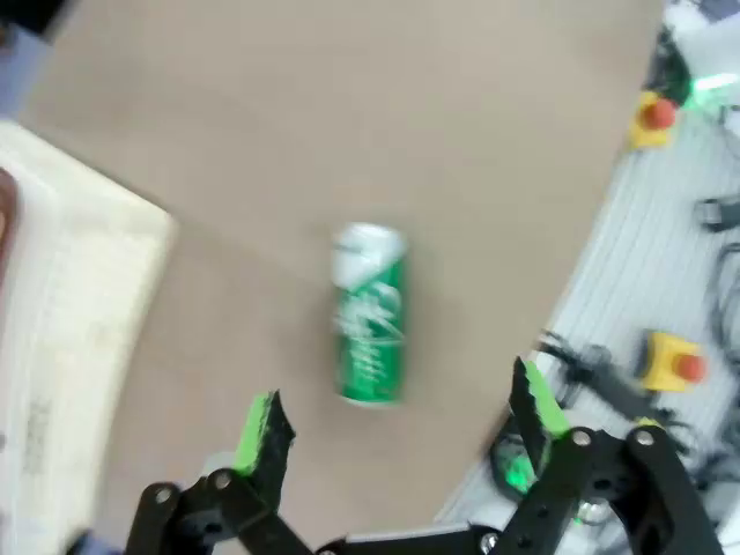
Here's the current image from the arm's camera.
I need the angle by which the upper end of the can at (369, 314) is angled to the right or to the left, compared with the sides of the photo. To the left by 1°
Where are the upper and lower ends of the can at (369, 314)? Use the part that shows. (369, 223) and (370, 405)
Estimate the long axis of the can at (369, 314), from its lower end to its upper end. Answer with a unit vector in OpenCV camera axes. x=-0.01, y=-1.00, z=-0.03
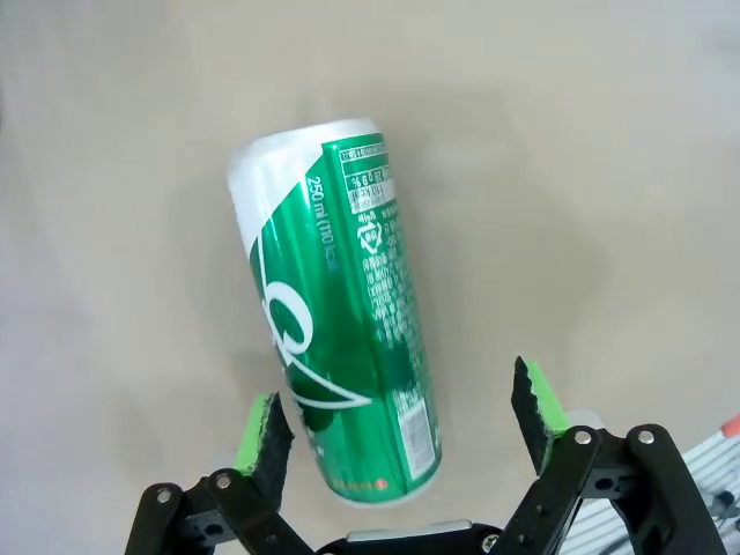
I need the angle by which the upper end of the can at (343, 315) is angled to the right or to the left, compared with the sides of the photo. To the left by 14°
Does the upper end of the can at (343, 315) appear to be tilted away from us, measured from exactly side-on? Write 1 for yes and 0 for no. 0
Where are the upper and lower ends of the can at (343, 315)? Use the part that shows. (299, 128) and (392, 501)
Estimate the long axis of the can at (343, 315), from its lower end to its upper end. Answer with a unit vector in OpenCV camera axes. x=-0.21, y=-0.95, z=-0.25
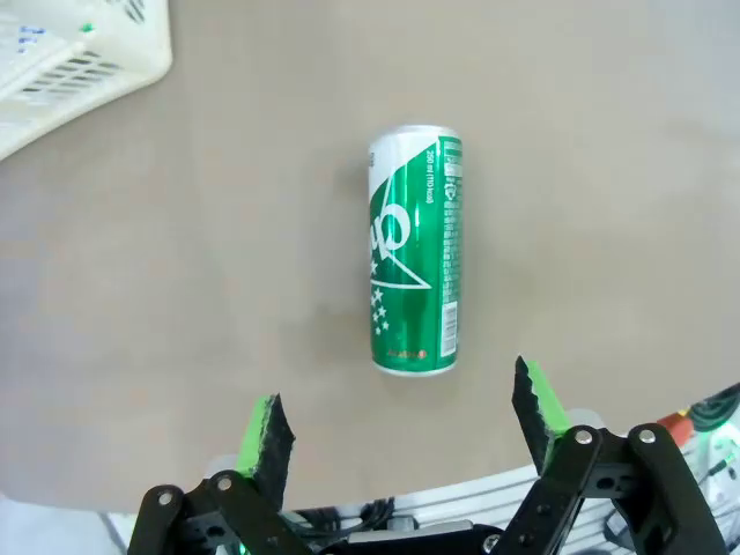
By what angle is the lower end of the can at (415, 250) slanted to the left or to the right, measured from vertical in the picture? To the left by 2°
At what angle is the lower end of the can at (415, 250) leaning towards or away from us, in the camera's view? Away from us by 6°
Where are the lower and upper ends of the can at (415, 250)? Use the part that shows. (410, 375) and (418, 125)
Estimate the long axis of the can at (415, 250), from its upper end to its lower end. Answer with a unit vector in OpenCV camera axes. x=-0.02, y=0.99, z=0.17
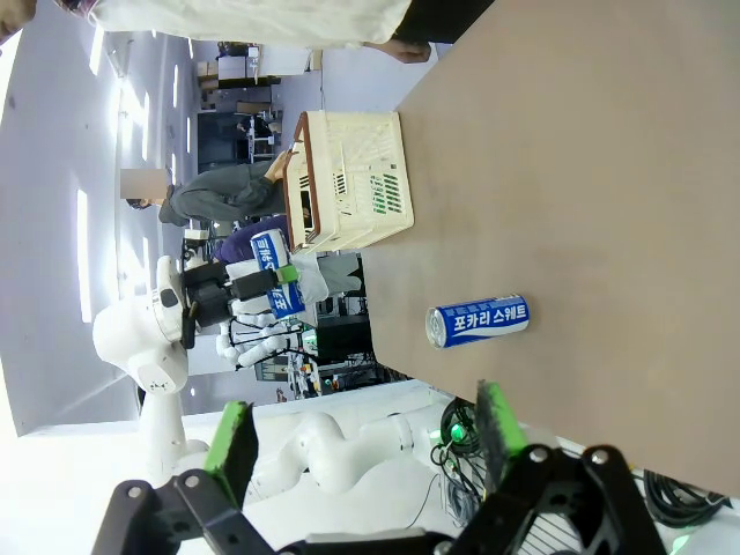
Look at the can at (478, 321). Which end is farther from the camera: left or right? The right end
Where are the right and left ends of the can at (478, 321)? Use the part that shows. (529, 311) and (426, 331)
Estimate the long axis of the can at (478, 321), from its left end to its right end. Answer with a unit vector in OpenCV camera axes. x=0.97, y=-0.14, z=0.21
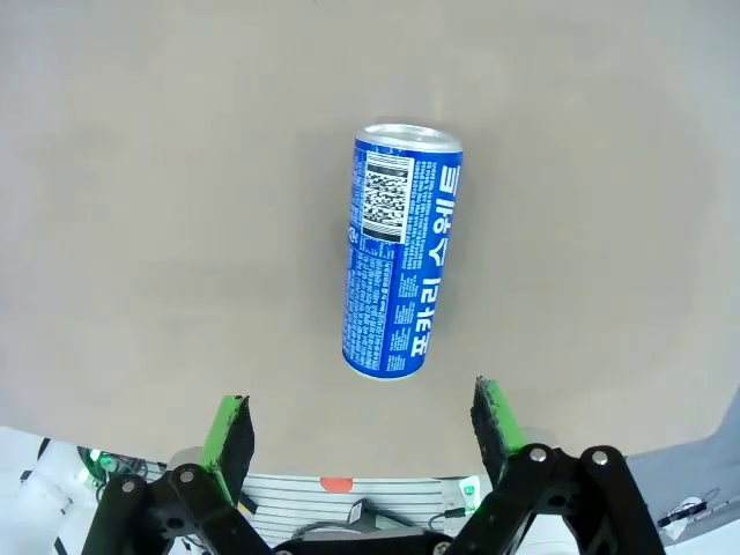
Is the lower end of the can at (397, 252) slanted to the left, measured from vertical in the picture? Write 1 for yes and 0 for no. 1
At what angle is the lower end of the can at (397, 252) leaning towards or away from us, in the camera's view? Away from us by 27°
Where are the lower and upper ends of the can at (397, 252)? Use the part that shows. (378, 379) and (414, 125)
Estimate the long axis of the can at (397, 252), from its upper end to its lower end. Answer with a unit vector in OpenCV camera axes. x=-0.10, y=0.87, z=0.48
